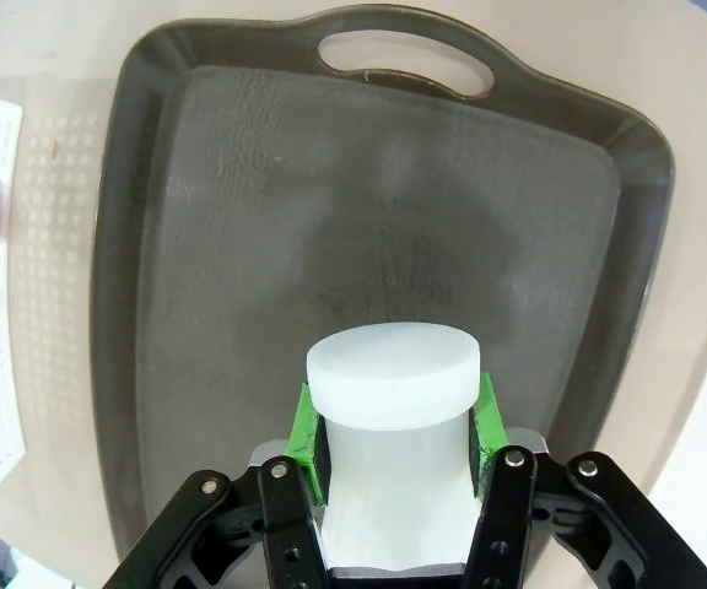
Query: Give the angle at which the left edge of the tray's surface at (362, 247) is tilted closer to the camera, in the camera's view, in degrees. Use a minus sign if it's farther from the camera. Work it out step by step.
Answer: Normal (right, down, forward): [-0.09, 0.22, -0.97]
Result: -4
